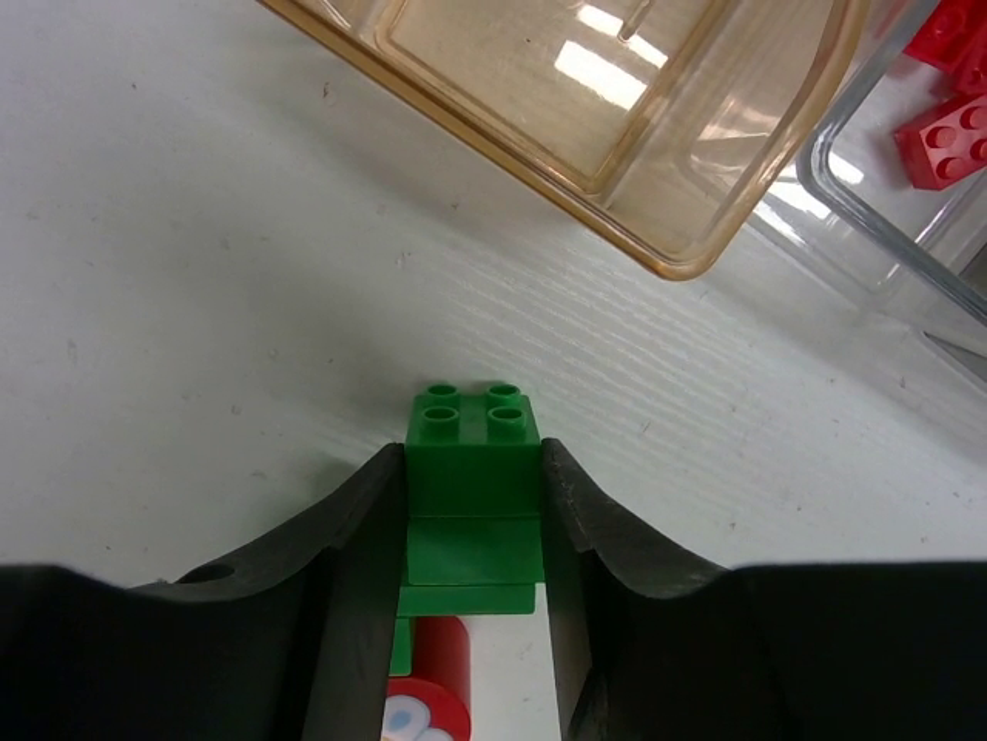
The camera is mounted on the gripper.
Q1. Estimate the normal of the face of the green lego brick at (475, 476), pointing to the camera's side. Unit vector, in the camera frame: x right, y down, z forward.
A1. x=0.06, y=0.34, z=-0.94

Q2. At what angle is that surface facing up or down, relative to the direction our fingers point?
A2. 30 deg up

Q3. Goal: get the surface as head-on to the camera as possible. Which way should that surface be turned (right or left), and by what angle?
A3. Turn it 2 deg left

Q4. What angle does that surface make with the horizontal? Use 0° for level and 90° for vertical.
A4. 1 deg

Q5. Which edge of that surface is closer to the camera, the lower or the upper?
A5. Upper

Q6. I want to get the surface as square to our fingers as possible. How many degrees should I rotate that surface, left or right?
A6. Turn it 5 deg left

